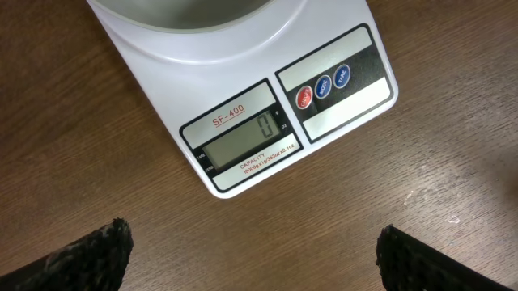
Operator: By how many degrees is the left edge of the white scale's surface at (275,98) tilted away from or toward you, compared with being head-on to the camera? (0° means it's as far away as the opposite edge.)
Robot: Toward by 10°
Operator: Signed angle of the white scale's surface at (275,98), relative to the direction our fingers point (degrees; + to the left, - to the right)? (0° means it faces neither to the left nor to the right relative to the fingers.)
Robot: -7
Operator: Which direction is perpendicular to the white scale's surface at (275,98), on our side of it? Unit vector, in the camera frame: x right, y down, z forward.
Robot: [0.11, 0.26, -0.96]
